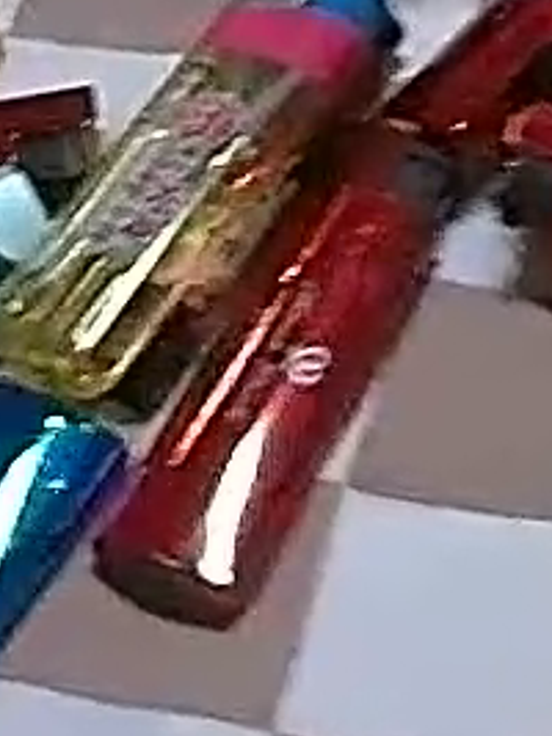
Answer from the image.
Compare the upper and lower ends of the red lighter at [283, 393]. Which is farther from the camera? the upper end
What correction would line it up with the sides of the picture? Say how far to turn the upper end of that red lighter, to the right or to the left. turn it to the left by 32°
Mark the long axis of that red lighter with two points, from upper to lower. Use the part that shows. [419, 173] and [145, 611]
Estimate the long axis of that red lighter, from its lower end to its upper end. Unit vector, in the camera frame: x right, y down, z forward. x=0.48, y=-0.77, z=0.42
